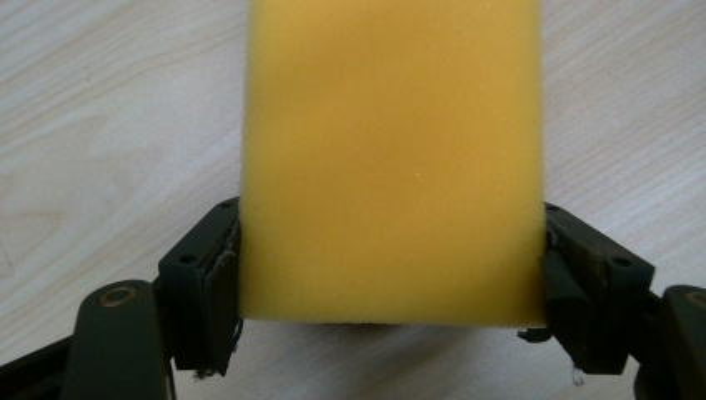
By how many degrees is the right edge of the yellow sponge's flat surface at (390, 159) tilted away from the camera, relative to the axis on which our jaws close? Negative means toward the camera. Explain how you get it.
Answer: Normal (right, down, forward): x=-0.04, y=-0.07, z=-1.00
Line between the fingertips: x=1.00, y=0.00, z=0.00
Result: -2
